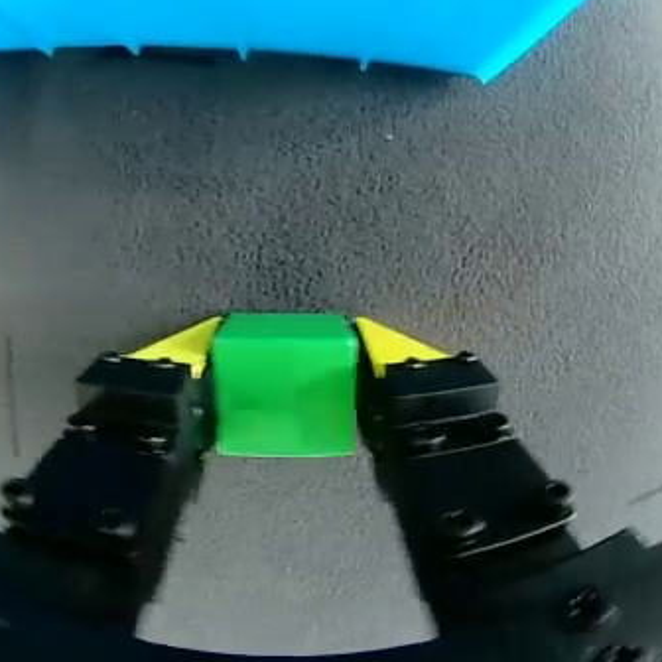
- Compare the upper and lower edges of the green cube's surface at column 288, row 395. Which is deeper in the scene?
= Lower.
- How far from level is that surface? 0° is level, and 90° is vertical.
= 5 degrees.
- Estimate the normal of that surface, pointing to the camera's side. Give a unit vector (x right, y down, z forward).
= x=0.11, y=0.29, z=-0.95
